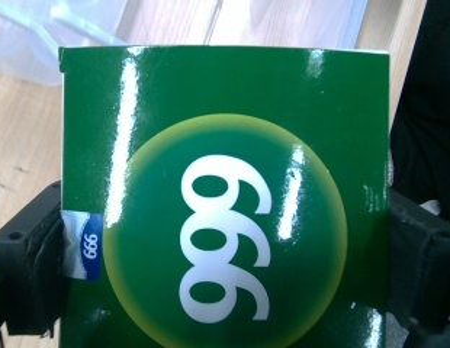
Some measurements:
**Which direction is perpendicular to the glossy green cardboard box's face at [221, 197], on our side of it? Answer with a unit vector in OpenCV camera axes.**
[0.10, 0.03, -0.99]

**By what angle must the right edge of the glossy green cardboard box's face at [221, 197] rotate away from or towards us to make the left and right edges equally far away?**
turn it towards us by 5°

